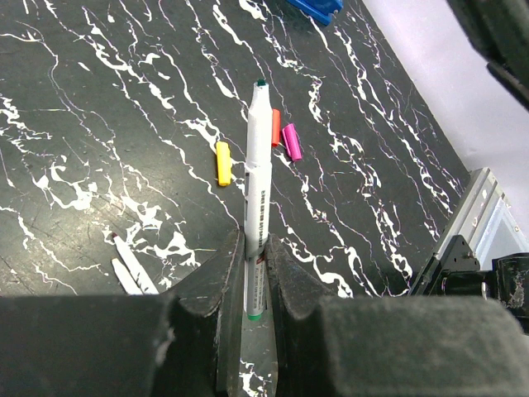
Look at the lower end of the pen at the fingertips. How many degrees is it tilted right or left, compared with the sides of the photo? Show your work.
Ends: lower (x=253, y=319); upper (x=260, y=79)
Result: left by 2 degrees

